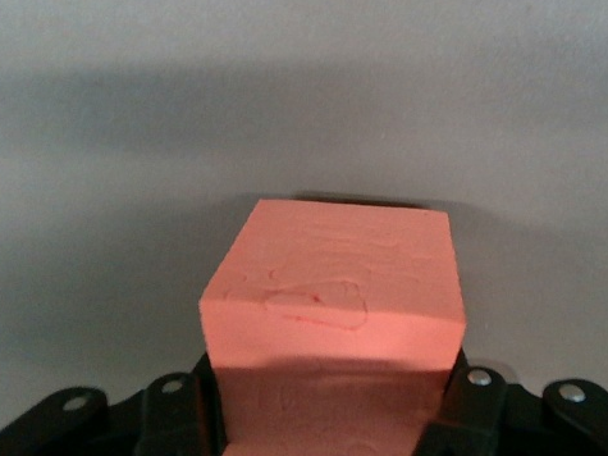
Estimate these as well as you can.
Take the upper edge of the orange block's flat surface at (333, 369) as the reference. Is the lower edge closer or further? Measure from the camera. further
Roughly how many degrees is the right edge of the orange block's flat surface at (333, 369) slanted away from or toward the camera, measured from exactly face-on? 7° toward
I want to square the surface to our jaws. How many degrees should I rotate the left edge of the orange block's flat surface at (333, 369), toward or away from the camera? turn it 2° toward the camera
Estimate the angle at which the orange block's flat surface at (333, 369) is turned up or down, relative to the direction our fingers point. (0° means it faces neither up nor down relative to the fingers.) 15° down
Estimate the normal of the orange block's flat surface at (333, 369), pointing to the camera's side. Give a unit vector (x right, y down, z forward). [-0.14, 0.51, -0.85]
